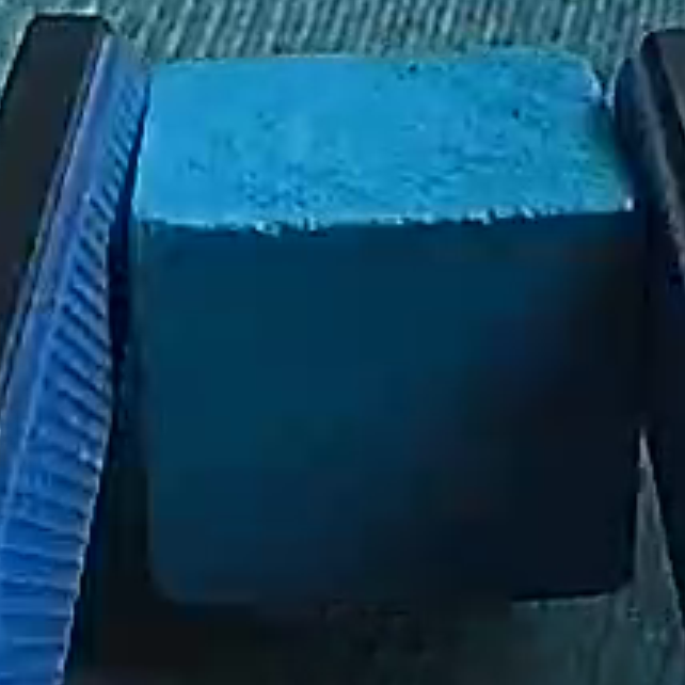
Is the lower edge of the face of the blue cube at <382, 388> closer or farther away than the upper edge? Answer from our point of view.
Farther away.
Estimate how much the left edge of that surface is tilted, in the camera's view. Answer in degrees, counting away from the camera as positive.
-2
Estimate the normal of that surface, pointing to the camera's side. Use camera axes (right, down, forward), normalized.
[0.01, 0.54, -0.84]
